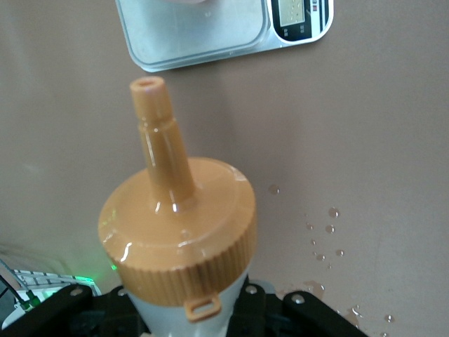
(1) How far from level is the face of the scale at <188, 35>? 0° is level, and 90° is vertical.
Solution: 2°
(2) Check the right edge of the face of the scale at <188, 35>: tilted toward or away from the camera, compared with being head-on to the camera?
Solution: toward
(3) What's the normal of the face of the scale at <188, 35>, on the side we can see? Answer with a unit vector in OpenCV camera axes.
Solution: [-0.28, 0.39, -0.87]
